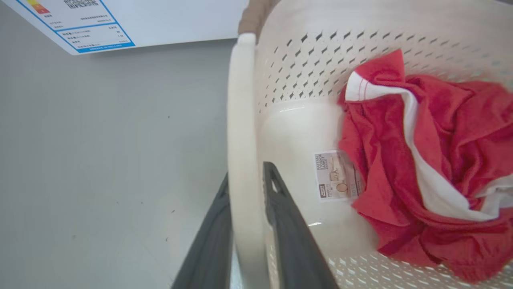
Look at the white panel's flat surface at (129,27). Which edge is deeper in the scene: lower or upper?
the lower edge
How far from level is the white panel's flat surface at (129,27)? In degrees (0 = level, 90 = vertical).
89 degrees
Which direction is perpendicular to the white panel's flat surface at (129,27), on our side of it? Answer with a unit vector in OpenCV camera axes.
(0.13, 0.97, -0.19)
